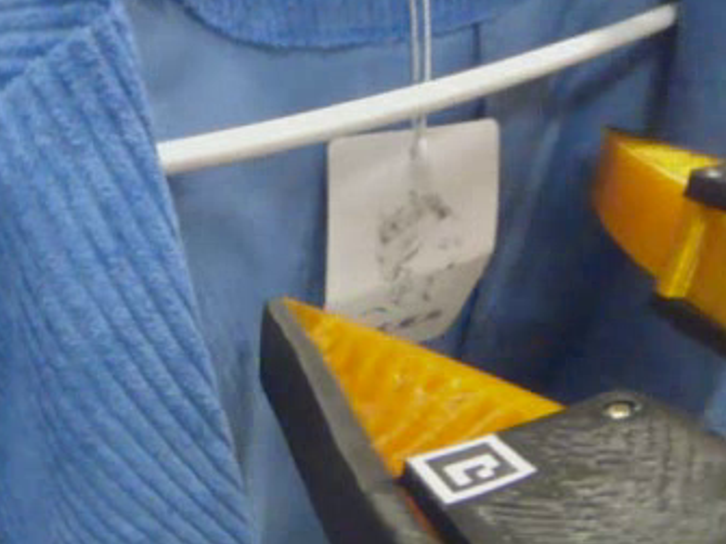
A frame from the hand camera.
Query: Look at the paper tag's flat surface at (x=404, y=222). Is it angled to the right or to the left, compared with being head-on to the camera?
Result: Right.
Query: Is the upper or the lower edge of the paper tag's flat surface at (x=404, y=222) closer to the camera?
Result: Upper.
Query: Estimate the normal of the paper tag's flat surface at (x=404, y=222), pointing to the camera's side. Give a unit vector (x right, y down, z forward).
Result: x=0.43, y=0.42, z=-0.80
